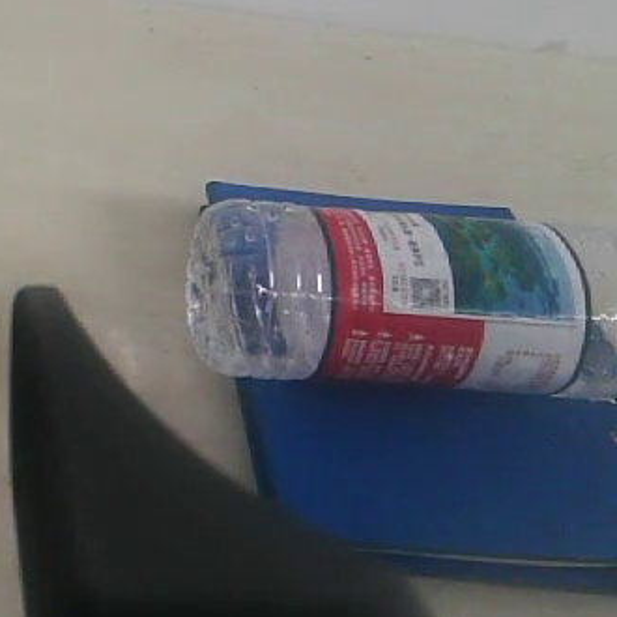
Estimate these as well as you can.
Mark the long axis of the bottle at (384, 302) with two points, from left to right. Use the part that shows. (186, 285) and (616, 320)
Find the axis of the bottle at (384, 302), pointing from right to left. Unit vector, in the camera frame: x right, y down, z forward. (-0.95, -0.05, -0.30)
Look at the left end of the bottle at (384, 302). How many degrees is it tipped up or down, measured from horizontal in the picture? Up by 5°
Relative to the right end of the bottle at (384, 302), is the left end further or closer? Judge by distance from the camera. Closer
